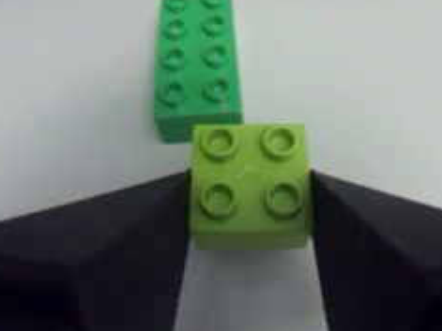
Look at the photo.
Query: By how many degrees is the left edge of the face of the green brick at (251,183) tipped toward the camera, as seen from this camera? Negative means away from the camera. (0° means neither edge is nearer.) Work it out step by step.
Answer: Normal (right, down, forward): (-0.07, -0.35, -0.93)
Result: 0
